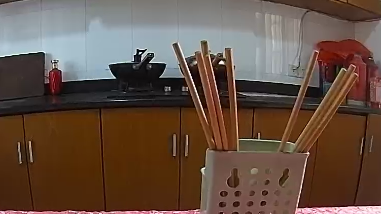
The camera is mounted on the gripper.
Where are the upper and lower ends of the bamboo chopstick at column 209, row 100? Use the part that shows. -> column 197, row 51 and column 219, row 150
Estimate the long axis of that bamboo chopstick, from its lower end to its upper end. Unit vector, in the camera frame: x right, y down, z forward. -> (-0.21, -0.87, -0.45)
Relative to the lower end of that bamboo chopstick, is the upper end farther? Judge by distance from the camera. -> No
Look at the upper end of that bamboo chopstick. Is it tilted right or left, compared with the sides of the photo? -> Left
